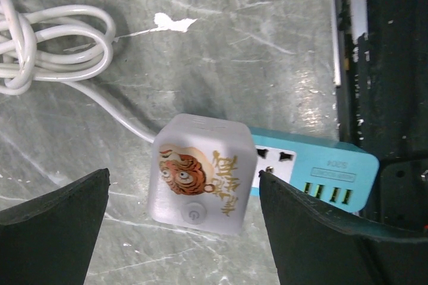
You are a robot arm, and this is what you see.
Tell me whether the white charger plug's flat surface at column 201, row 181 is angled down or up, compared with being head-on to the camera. Down
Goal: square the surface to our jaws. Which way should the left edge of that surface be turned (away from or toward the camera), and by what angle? Turn it 7 degrees toward the camera
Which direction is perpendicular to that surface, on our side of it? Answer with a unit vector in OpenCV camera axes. [-0.05, 0.29, -0.96]
